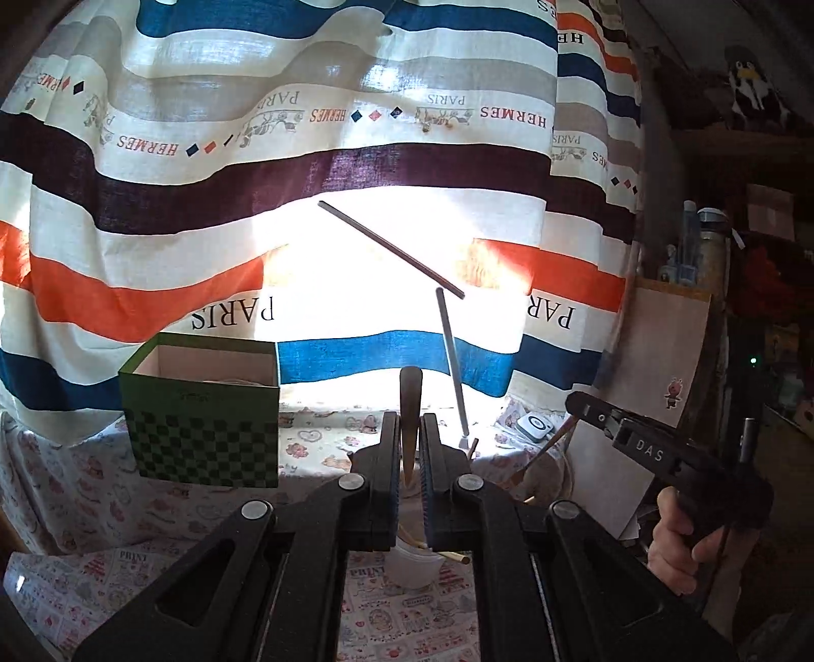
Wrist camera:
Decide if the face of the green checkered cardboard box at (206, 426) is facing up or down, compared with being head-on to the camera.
down
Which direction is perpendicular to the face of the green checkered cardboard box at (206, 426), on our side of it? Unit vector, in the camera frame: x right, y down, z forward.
x=0.39, y=0.30, z=-0.87
